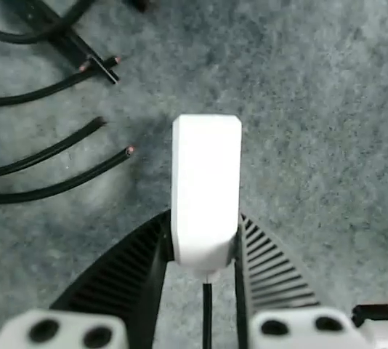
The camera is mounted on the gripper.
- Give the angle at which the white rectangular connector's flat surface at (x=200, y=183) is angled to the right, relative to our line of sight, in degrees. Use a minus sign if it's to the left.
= -3
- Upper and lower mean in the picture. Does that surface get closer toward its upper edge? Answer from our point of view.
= yes
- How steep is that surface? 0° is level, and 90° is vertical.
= 9°
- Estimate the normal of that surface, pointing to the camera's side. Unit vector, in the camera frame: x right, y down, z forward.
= [-0.07, 0.25, -0.96]
